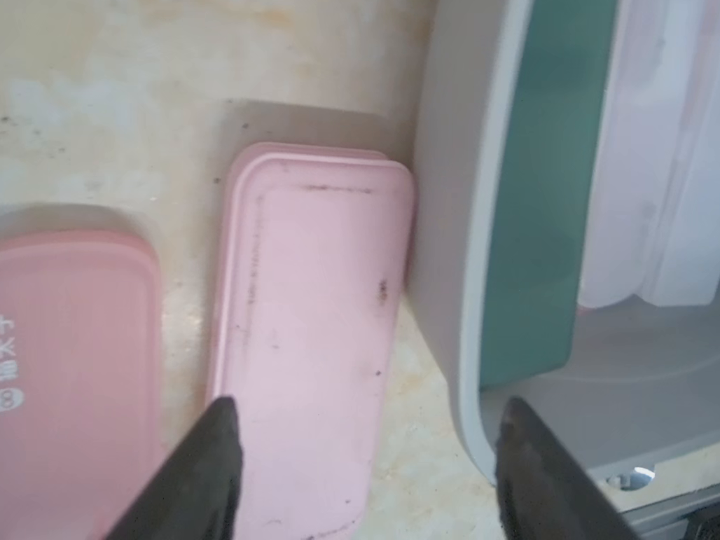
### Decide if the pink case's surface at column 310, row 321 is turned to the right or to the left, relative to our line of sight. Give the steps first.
Normal (right, down, forward): [0.42, 0.42, -0.80]
Result: To the right

